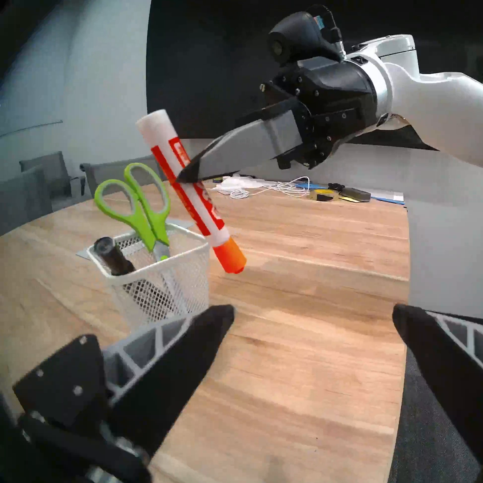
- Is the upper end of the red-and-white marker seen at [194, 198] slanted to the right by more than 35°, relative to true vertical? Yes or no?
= No
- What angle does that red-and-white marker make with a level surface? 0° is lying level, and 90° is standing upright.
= 66°
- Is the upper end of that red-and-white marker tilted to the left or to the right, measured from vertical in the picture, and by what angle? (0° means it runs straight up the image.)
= 31° to the left
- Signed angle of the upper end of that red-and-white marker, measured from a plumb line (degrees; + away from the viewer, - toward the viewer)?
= -1
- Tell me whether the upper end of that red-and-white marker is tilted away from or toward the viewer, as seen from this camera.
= Toward the viewer
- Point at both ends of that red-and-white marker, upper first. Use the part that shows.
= [147, 115] and [241, 271]
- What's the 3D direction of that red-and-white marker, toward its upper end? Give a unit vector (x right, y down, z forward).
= x=-0.46, y=-0.78, z=-0.42
